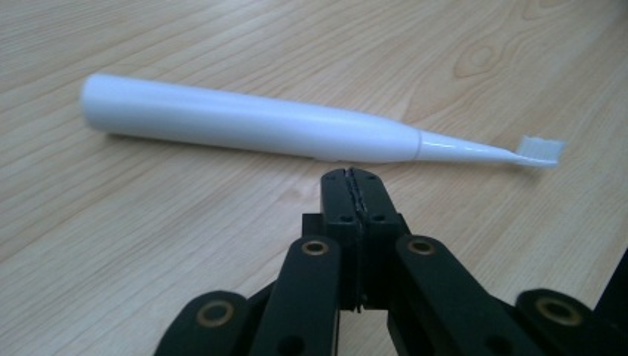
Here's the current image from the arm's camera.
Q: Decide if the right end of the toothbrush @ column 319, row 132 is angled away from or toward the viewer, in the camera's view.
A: away
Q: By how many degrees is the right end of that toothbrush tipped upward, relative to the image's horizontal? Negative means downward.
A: -7
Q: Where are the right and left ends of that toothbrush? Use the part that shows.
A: column 559, row 163 and column 81, row 102
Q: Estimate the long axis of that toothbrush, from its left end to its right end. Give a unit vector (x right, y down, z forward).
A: (0.98, 0.10, 0.17)
